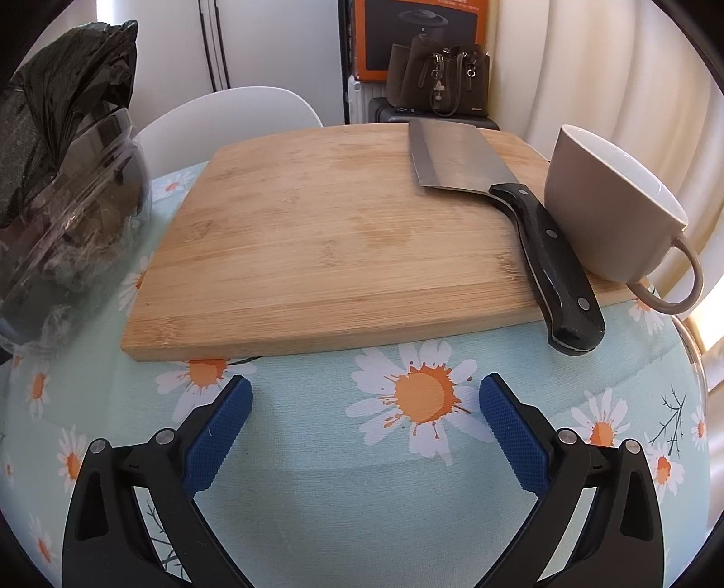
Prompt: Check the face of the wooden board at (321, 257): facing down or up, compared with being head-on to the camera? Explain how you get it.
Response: Normal (right, down, forward): x=-0.02, y=-0.59, z=-0.81
Result: up

